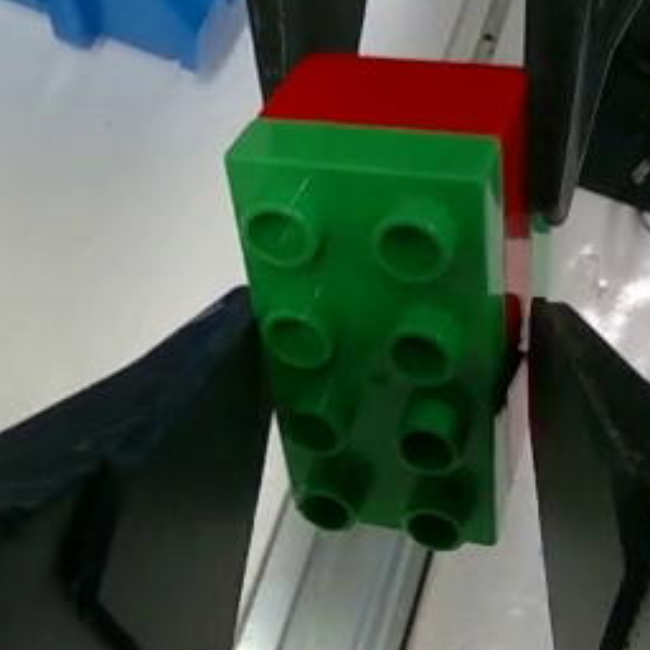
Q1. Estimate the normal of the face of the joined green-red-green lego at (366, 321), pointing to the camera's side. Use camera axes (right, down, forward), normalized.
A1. x=-0.27, y=0.62, z=-0.73

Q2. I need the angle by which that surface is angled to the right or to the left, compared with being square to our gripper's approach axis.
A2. Left by 10 deg

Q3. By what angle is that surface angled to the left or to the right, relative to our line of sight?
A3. Left by 17 deg

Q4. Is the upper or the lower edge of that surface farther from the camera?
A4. Lower

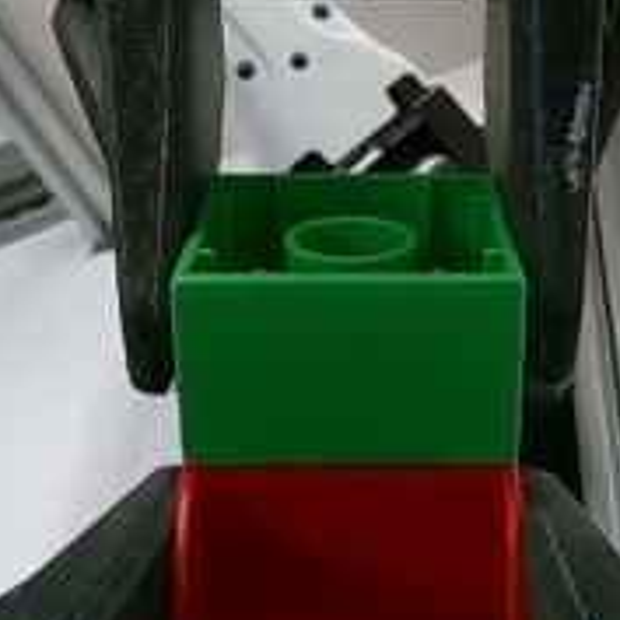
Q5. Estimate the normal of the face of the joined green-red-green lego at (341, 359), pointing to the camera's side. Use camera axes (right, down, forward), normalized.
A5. x=-0.04, y=0.28, z=-0.96

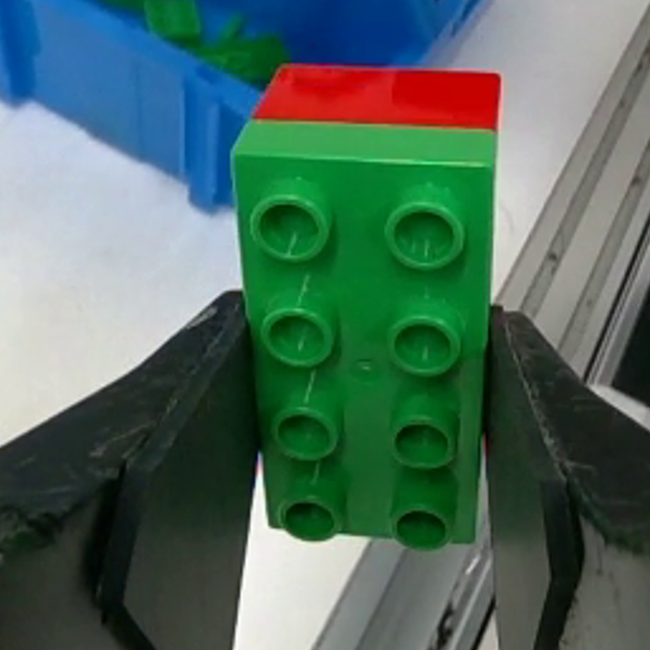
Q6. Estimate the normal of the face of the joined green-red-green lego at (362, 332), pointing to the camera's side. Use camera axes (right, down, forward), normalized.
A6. x=-0.13, y=0.59, z=-0.80

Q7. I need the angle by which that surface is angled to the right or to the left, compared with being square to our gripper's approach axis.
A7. Left by 3 deg

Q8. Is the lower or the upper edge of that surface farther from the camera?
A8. Lower

